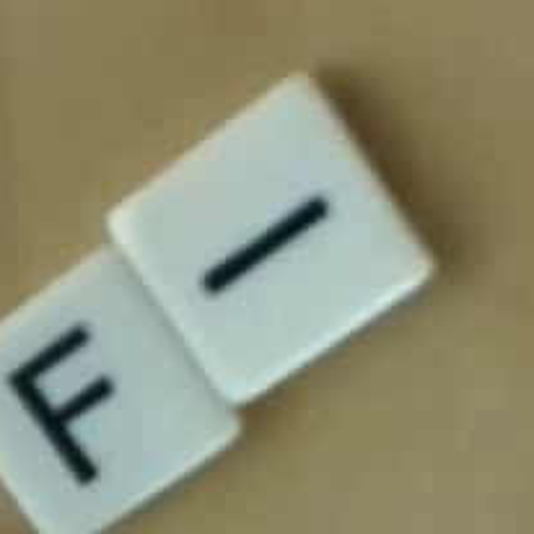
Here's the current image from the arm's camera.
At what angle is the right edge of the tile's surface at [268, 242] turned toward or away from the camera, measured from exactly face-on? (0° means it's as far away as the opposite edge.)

2 degrees toward

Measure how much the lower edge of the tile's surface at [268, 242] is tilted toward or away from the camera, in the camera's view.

6 degrees away

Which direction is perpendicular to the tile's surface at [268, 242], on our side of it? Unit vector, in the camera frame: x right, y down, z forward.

x=-0.04, y=0.12, z=-0.99

